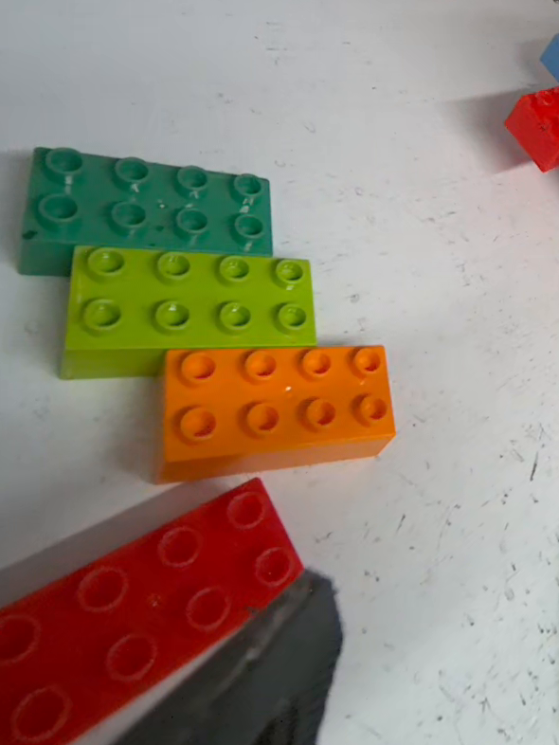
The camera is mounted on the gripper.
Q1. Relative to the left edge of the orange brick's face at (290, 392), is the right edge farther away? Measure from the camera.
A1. Yep

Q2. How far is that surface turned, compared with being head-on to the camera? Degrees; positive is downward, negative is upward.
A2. -24

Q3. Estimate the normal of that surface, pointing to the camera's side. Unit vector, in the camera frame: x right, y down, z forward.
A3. (0.19, -0.42, -0.89)

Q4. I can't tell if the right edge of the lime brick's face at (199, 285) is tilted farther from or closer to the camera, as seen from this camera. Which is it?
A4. Farther from the camera

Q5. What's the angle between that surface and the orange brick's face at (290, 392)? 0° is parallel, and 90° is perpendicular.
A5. 1 deg

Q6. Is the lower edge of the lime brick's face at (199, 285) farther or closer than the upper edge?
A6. Closer

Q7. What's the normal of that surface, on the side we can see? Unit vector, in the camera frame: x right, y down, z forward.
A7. (0.21, -0.40, -0.89)

